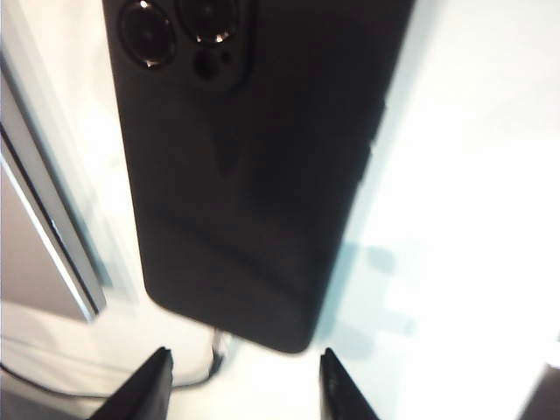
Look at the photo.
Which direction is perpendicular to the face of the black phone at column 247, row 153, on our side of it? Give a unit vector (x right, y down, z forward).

[-0.31, 0.60, -0.74]

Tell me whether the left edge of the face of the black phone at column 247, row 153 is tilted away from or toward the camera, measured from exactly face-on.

Away from the camera

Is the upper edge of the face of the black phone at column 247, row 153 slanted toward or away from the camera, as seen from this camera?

Toward the camera

